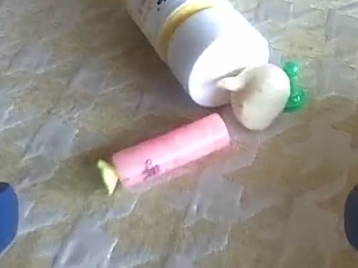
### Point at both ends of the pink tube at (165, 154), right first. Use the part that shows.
(227, 126) and (102, 181)

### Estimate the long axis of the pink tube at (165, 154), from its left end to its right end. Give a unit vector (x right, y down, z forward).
x=0.90, y=-0.40, z=0.20

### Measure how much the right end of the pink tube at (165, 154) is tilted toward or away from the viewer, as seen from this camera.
Away from the viewer by 10°

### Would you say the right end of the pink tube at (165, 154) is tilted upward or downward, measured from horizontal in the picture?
Upward

